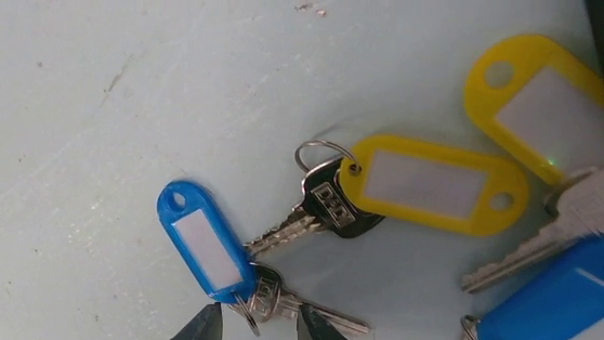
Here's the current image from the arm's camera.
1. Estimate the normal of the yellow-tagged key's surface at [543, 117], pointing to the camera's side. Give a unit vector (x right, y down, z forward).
x=-0.27, y=0.29, z=-0.92
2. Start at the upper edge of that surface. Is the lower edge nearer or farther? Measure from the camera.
farther
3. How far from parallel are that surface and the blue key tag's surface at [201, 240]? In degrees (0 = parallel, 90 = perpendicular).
4°
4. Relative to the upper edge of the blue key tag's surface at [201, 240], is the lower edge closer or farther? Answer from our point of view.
farther
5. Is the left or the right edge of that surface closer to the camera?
right
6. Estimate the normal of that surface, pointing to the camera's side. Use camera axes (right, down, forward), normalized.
x=-0.20, y=0.27, z=-0.94
